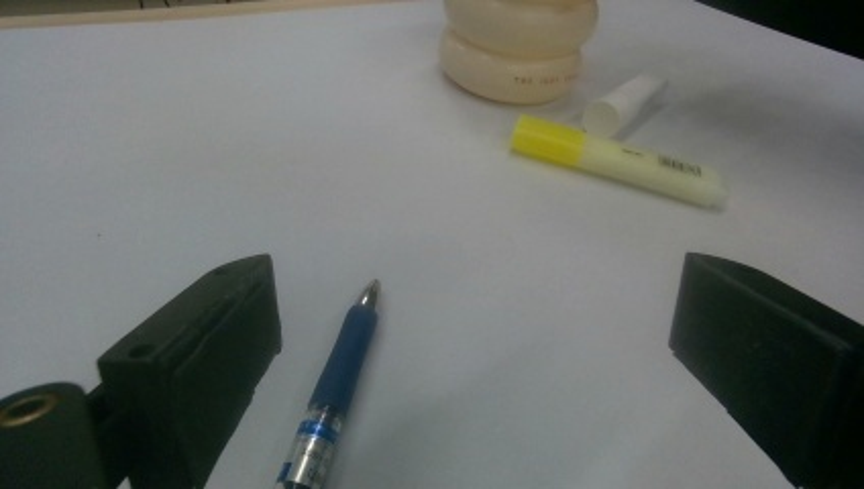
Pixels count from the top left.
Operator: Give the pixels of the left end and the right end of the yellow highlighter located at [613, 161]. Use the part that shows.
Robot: [513, 132] and [728, 194]
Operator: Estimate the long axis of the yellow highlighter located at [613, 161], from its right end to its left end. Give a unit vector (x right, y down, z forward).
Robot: x=-0.93, y=-0.32, z=0.17
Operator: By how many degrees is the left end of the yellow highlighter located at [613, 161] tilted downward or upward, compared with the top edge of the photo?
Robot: 16 deg up
